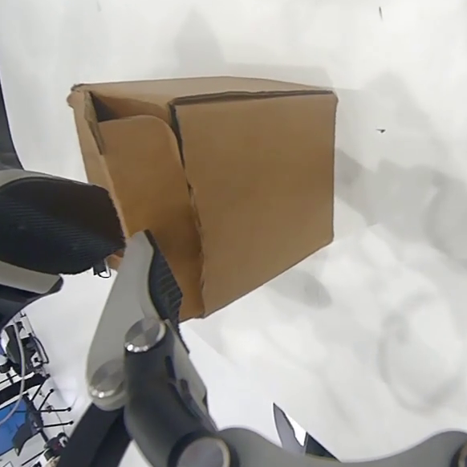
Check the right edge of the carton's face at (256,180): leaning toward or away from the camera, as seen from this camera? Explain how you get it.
Normal (right, down, forward): [0.64, 0.22, -0.73]
Result: away
